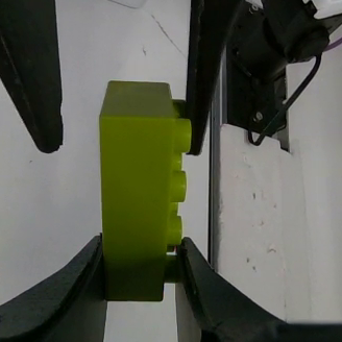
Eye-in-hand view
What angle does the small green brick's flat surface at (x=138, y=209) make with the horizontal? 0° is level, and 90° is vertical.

54 degrees

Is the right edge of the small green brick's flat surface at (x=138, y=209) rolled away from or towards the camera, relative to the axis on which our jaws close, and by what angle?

2 degrees away

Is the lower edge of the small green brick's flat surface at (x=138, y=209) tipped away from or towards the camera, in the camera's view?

away

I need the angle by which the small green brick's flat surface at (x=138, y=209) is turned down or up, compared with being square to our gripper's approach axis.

18 degrees up

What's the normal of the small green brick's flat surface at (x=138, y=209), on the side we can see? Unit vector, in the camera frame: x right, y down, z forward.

x=0.06, y=0.48, z=-0.87

